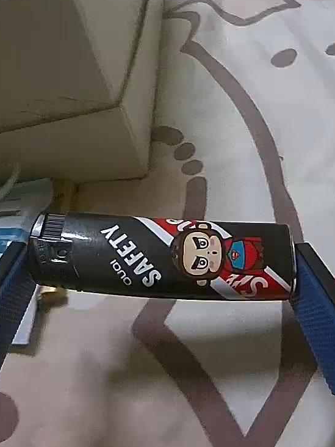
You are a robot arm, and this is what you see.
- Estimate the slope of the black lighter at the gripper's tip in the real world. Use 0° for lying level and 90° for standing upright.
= 15 degrees.
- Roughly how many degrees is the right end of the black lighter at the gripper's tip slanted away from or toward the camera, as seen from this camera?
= 2 degrees toward.
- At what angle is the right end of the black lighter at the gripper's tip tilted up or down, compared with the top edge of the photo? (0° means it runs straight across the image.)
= 3 degrees down.
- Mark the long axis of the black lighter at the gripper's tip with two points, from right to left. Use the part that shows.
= (296, 263) and (26, 247)
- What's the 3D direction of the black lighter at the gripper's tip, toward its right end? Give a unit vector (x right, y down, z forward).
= x=1.00, y=0.06, z=-0.03
